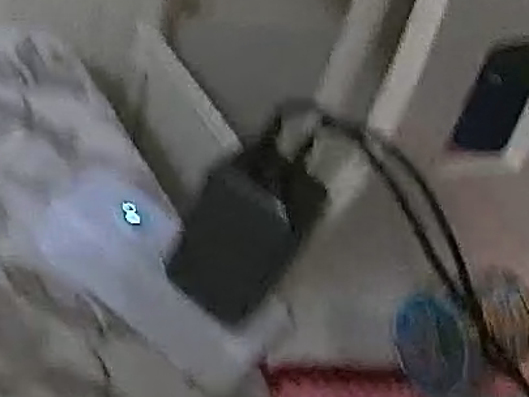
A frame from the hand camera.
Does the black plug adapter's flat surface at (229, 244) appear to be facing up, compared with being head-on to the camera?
No.
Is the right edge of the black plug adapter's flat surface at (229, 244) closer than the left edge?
Yes.
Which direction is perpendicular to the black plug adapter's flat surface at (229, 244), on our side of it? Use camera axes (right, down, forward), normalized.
x=-0.41, y=0.41, z=-0.82
